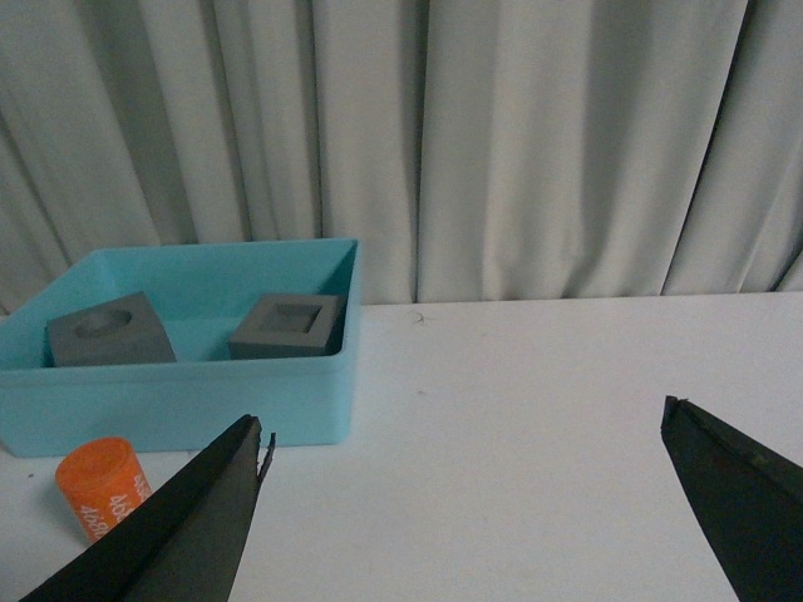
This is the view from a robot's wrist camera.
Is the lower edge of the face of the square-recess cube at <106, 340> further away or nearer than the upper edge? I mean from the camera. nearer
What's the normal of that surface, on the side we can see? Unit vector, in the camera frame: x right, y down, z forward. [-0.03, -0.85, -0.52]
